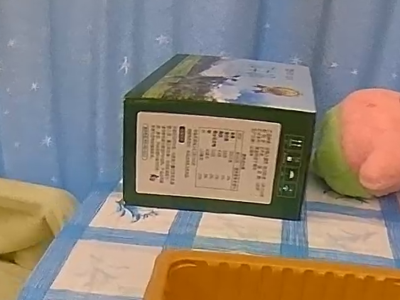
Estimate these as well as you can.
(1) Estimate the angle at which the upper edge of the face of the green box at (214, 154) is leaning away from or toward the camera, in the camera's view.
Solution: toward the camera by 19 degrees
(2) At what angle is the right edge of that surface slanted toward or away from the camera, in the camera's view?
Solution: toward the camera by 8 degrees
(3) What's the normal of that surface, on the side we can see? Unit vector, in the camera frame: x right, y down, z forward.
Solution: (-0.15, 0.31, -0.94)
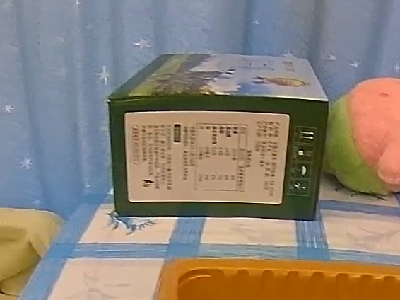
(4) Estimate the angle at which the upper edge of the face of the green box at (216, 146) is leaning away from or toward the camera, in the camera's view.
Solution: toward the camera by 16 degrees
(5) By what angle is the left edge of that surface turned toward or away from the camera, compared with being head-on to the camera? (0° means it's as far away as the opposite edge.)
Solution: away from the camera by 4 degrees
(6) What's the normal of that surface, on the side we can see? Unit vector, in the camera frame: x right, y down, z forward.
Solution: (-0.10, 0.29, -0.95)
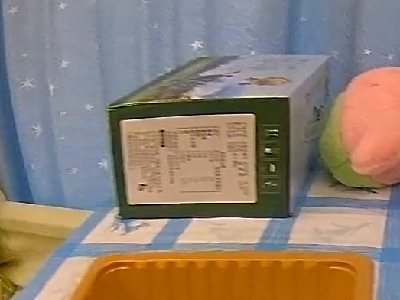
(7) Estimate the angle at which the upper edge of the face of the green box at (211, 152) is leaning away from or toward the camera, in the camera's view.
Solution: toward the camera by 18 degrees
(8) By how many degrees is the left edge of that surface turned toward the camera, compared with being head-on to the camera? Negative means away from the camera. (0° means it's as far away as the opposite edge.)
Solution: -19
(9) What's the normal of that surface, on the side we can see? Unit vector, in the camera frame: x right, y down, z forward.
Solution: (-0.33, 0.28, -0.90)
